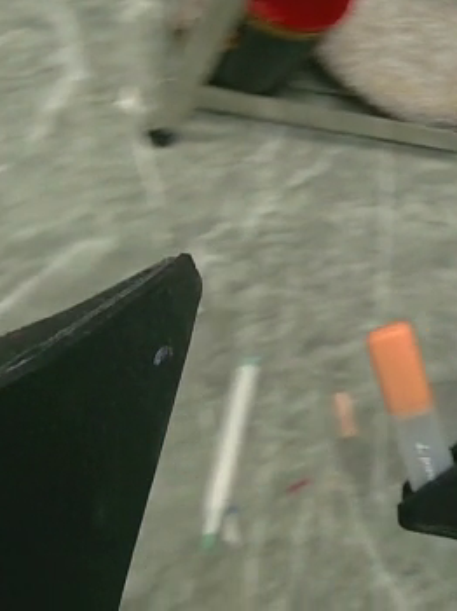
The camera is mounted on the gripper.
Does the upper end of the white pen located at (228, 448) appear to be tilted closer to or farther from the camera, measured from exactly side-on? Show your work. Ends: upper (249, 357); lower (206, 547)
Axis, lower to upper (right, down, forward): (0.21, -0.91, 0.36)
Result: Farther from the camera.
